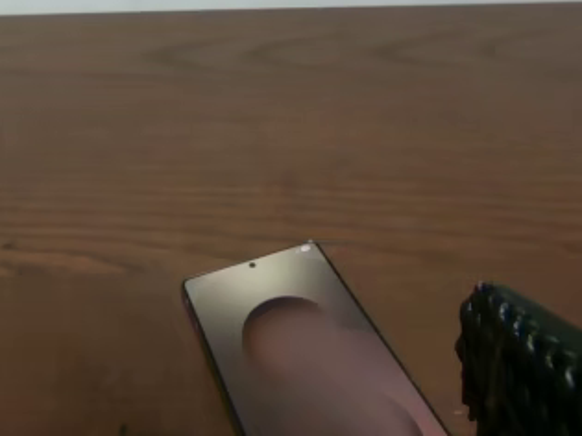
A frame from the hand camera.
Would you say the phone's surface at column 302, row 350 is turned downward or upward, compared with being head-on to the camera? Up.
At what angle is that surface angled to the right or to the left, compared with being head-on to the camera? 4 degrees right.
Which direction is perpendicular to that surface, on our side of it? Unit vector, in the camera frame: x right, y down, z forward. [0.03, -0.72, -0.70]
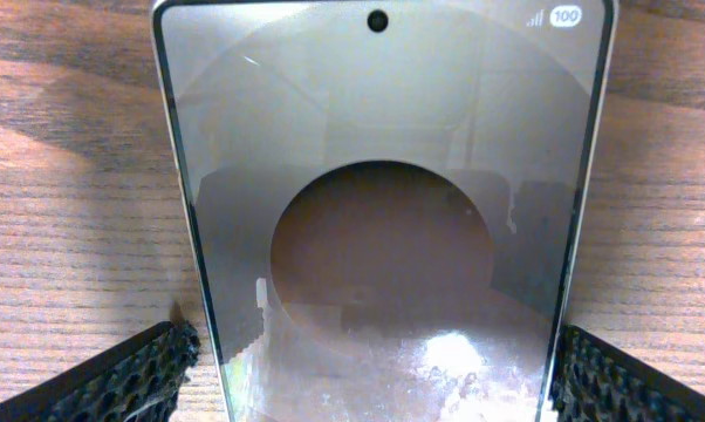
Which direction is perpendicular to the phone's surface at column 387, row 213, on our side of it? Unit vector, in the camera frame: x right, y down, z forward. [-0.05, 0.35, -0.93]
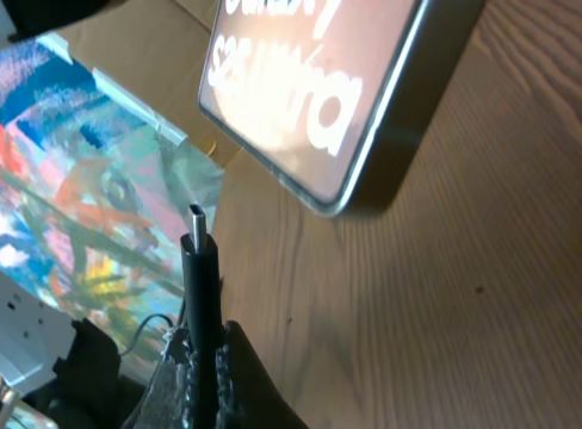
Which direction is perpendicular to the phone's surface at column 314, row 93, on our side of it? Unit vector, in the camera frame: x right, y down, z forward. [-0.84, -0.09, -0.53]
